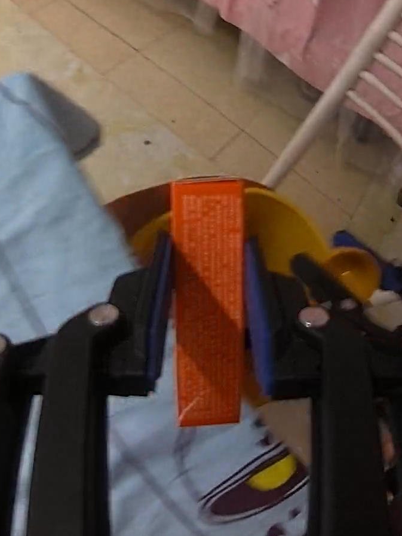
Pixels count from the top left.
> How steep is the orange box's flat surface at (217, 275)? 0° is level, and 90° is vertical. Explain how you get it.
Normal (right, down, forward): (0.09, 0.14, -0.99)
Up: (0.24, -0.26, -0.93)
Result: 25 deg.
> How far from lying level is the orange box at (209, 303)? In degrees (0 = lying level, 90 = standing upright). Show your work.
Ends: lower (209, 426); upper (208, 179)
Axis, upper to lower (right, down, forward): (0.00, 0.99, 0.15)
Up: (0.24, -0.26, -0.93)
Result: 24 deg.
